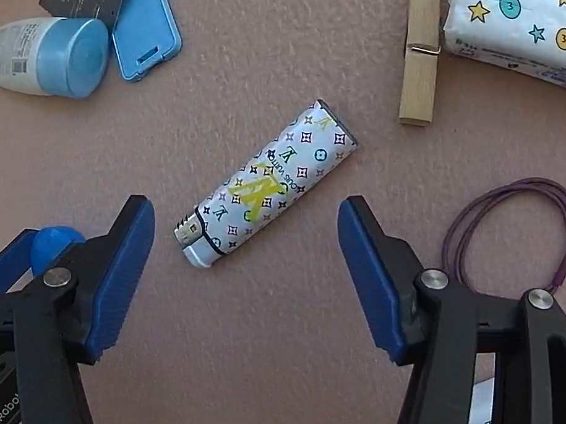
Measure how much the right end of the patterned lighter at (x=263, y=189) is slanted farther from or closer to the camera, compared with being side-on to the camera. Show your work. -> Ends: right (x=341, y=120); left (x=183, y=254)
Axis, left to right (right, down, forward): [0.73, -0.60, -0.32]
Result: Closer to the camera by 20 degrees.
